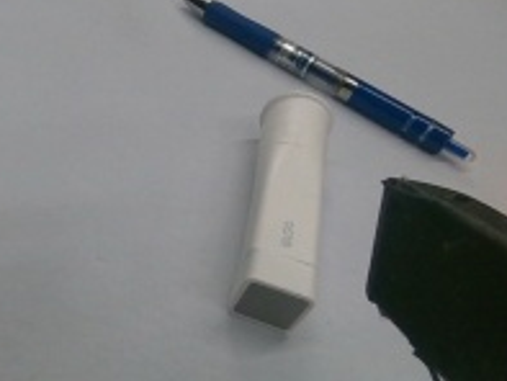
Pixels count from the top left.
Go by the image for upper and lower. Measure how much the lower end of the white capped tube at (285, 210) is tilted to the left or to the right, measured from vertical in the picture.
Left by 7 degrees
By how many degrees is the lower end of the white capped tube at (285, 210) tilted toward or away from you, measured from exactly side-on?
Toward by 46 degrees
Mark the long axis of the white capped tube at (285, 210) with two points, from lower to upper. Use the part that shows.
(272, 327) and (299, 93)
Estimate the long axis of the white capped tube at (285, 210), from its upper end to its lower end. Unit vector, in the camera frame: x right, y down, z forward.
x=-0.12, y=0.69, z=-0.71
